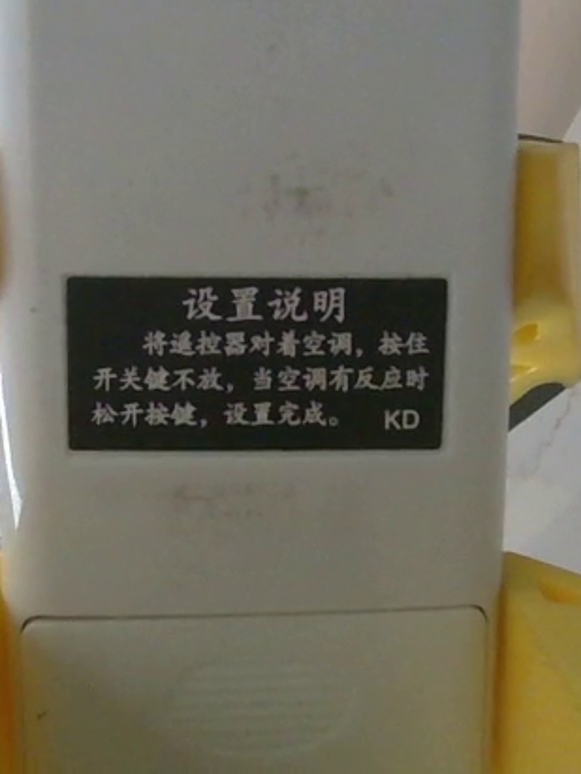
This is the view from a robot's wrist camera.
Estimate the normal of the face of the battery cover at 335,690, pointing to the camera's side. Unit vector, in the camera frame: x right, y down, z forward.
x=0.11, y=0.19, z=-0.98
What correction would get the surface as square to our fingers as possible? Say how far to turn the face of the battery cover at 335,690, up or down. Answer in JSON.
{"turn": "down", "degrees": 21}
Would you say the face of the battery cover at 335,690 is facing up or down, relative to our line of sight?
Down.
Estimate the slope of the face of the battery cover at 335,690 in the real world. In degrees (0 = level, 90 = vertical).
84°.
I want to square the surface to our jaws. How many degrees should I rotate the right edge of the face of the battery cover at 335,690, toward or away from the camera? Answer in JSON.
{"turn": "toward", "degrees": 3}
